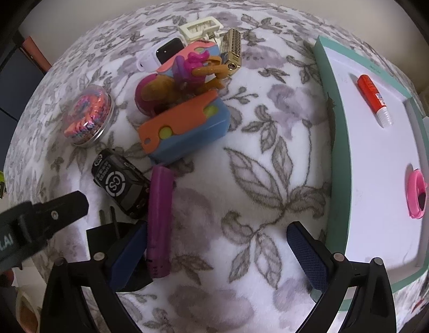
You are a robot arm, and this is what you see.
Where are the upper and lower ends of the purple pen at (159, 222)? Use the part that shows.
(163, 166) and (160, 278)

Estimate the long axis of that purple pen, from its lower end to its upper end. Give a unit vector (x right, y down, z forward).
(0.05, -0.97, 0.22)

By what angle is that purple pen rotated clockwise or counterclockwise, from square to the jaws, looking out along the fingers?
3° CW

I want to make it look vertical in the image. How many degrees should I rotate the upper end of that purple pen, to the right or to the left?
turn it 2° left

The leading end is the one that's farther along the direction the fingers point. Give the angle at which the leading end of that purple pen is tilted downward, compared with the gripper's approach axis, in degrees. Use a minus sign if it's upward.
-65

